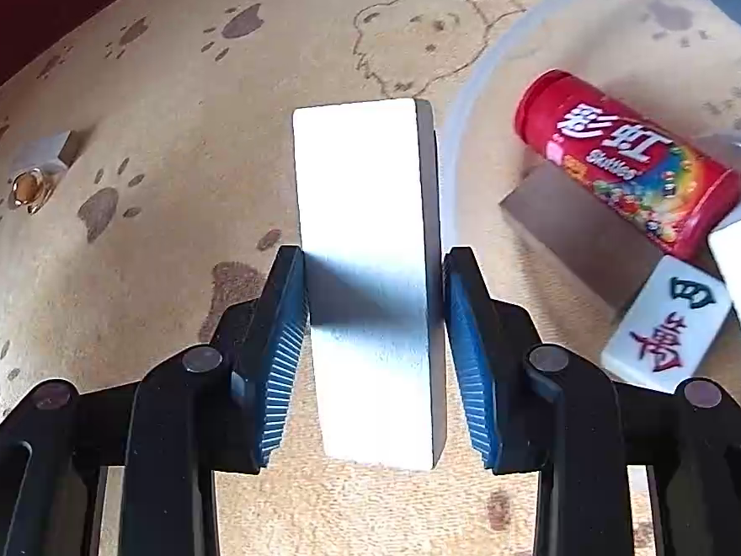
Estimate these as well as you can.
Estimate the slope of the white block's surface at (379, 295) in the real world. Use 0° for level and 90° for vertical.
39 degrees
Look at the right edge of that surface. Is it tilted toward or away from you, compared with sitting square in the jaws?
toward
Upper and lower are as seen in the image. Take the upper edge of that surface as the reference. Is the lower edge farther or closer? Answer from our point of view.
farther
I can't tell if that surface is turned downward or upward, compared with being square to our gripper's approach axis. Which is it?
up
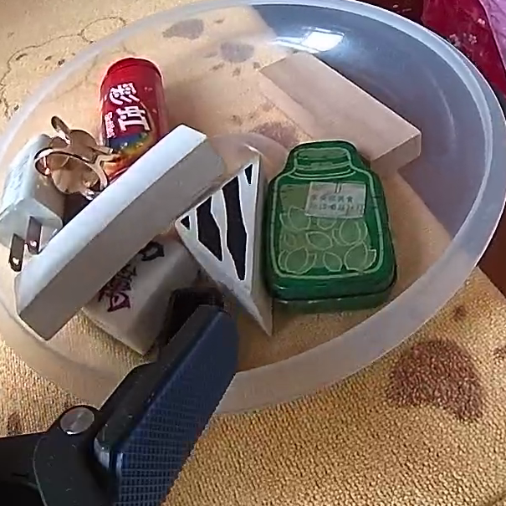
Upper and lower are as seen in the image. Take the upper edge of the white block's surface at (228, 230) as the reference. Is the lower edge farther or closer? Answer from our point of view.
closer
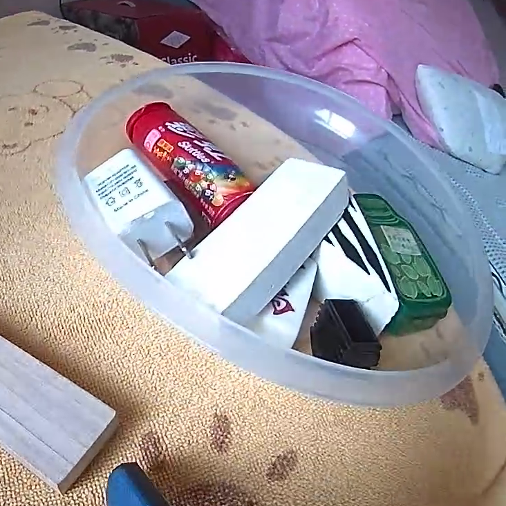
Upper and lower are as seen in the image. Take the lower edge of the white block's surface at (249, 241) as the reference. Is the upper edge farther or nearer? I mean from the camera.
farther
